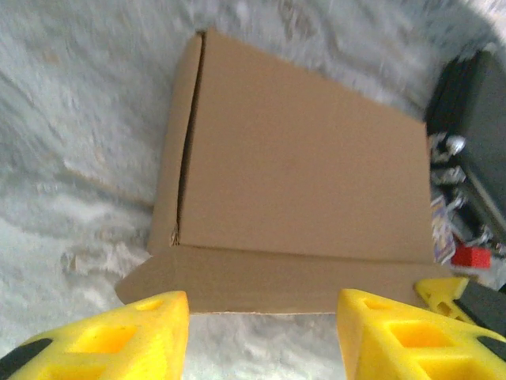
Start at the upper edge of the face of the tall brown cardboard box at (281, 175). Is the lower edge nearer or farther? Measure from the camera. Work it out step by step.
Normal (right, down, forward): [0.46, -0.13, -0.88]
Result: nearer

